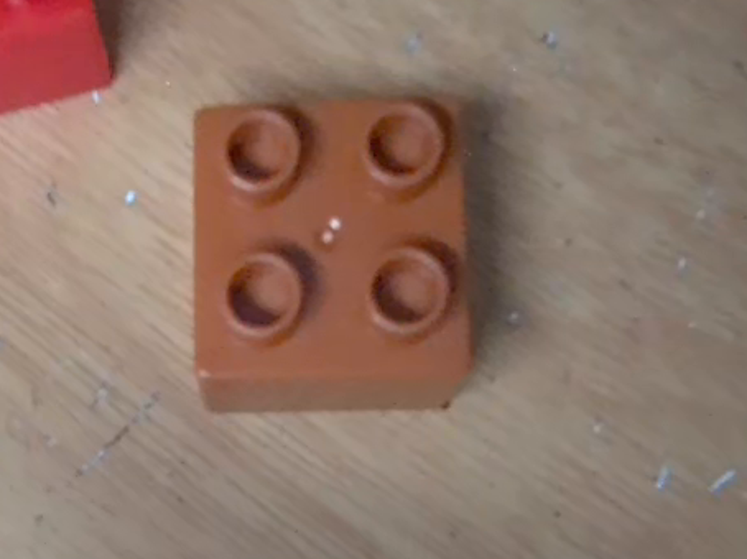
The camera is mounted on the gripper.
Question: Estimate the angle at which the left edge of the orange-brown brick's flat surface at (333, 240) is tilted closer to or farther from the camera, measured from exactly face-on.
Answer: 6 degrees closer to the camera.

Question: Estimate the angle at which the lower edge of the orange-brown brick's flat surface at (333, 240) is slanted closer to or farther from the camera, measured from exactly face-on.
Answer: 16 degrees closer to the camera.

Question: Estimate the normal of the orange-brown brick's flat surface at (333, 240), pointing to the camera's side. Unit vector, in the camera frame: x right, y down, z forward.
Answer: [0.14, -0.25, -0.96]

